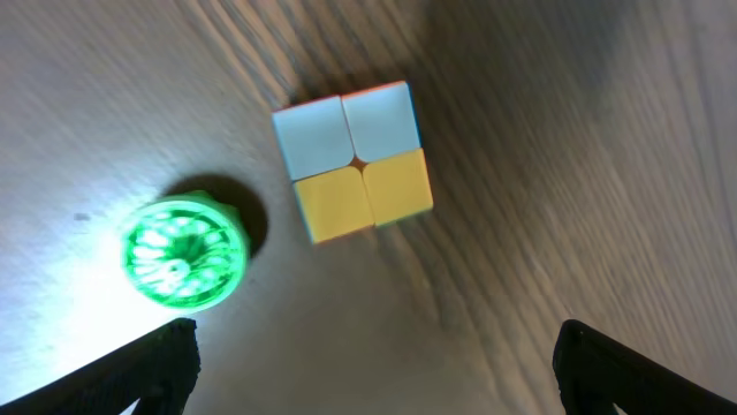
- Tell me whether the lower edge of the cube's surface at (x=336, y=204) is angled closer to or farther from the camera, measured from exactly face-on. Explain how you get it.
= Normal (right, down, forward): (0.24, 0.25, -0.94)
Result: Farther from the camera.
